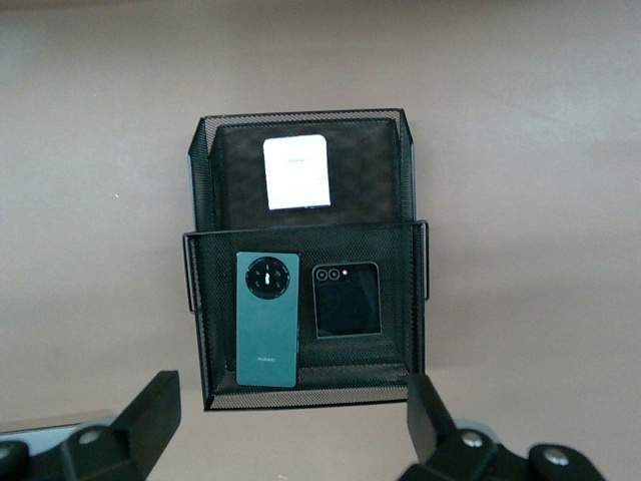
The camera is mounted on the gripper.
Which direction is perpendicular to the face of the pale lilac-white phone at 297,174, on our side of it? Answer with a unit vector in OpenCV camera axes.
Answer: [0.02, 0.15, -0.99]
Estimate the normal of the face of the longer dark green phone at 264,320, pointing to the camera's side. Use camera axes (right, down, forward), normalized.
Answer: [-0.03, 0.12, -0.99]
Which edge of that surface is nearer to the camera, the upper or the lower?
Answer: Upper
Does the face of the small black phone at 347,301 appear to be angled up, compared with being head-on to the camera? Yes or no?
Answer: No
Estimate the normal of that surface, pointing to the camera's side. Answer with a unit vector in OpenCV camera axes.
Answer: [-0.05, 0.09, -0.99]
